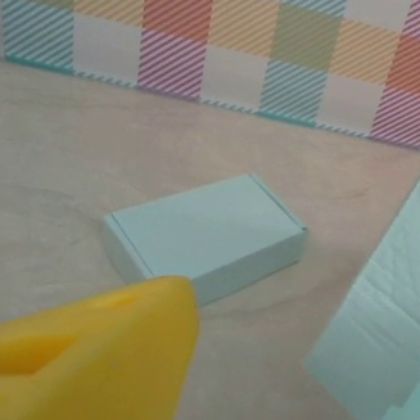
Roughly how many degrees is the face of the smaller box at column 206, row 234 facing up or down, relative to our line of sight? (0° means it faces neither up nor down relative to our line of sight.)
Up by 45°.
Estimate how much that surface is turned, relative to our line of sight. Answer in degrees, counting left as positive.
-7
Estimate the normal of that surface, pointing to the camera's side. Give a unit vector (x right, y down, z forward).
x=0.09, y=-0.73, z=-0.67
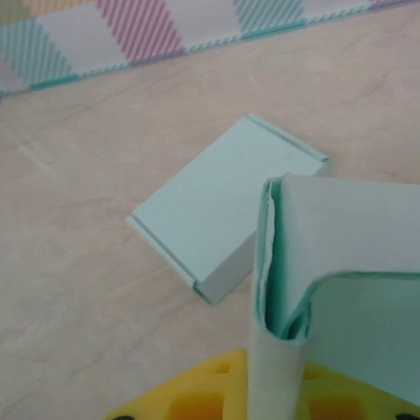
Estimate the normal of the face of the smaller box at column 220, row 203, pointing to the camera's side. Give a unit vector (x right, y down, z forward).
x=-0.32, y=-0.54, z=-0.78
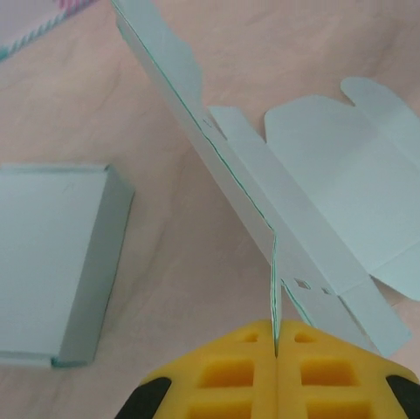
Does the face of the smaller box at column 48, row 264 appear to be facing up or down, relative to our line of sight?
Up.
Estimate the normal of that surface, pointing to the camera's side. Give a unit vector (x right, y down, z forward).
x=-0.24, y=-0.39, z=-0.89
